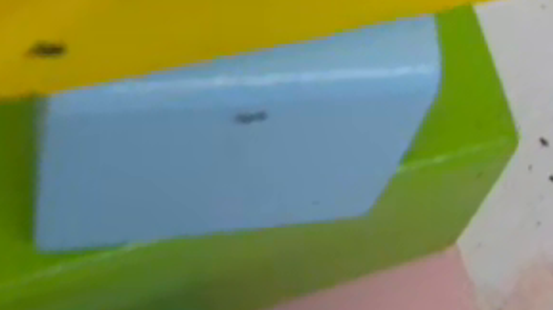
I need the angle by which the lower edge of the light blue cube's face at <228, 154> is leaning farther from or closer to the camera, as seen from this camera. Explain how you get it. Normal (right, down, forward): (0.14, 0.91, -0.39)
Result: 66 degrees farther
